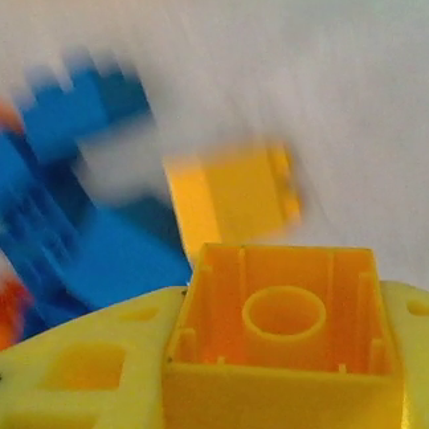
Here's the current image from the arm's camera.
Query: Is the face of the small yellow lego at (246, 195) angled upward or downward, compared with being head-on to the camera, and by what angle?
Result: 0 degrees
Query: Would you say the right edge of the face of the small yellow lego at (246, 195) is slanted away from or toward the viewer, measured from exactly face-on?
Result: Away
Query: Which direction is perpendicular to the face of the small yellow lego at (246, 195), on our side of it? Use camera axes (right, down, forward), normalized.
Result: x=0.39, y=0.03, z=-0.92
